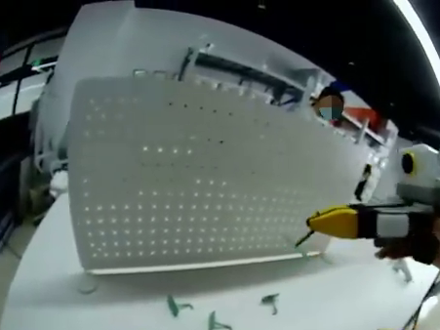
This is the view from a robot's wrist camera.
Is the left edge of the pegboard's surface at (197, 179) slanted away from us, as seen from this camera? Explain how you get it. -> Normal (right, down, forward): x=0.31, y=0.27, z=-0.91
Result: no
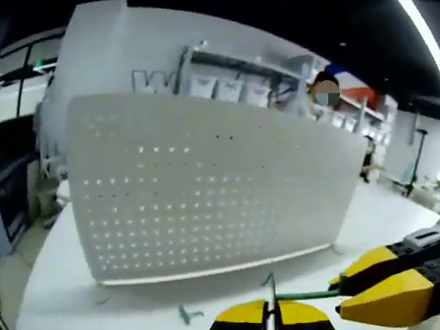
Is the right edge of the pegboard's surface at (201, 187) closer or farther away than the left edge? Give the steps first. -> Normal (right, down, forward): x=0.31, y=0.26, z=-0.92
Result: farther away
